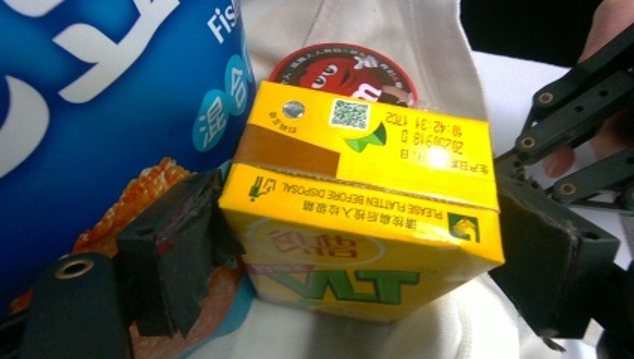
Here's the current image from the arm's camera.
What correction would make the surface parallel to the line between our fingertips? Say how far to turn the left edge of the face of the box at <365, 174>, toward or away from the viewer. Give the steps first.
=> Normal (right, down, forward): [0.05, -0.47, -0.88]
Line between the fingertips: [1.00, 0.00, 0.00]
Result: turn it away from the viewer by 3°
